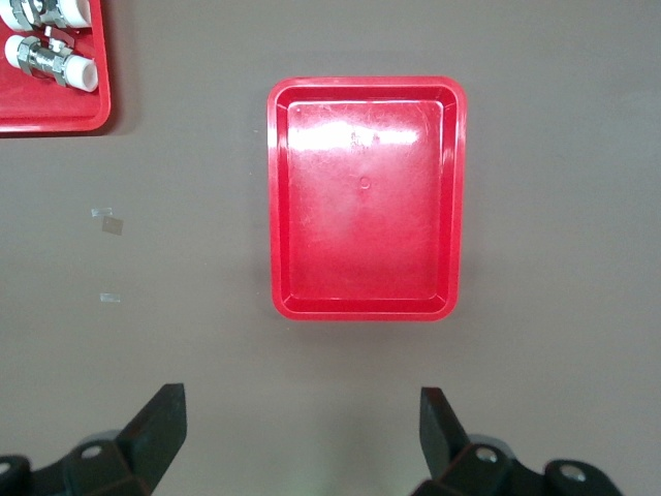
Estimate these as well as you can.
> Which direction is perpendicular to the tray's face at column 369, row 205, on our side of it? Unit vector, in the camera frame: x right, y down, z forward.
x=-0.03, y=0.16, z=-0.99
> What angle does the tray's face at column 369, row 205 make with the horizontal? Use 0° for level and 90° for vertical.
0°
